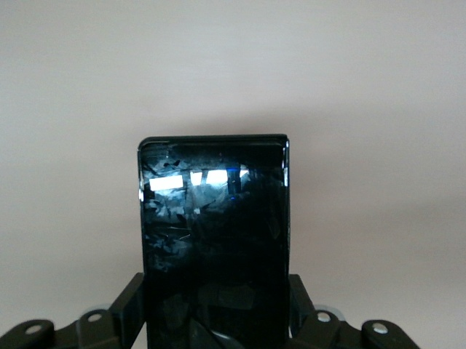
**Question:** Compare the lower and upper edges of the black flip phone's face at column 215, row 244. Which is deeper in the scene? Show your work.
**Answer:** Normal (right, down, forward): (-0.09, 0.07, -0.99)
Result: lower

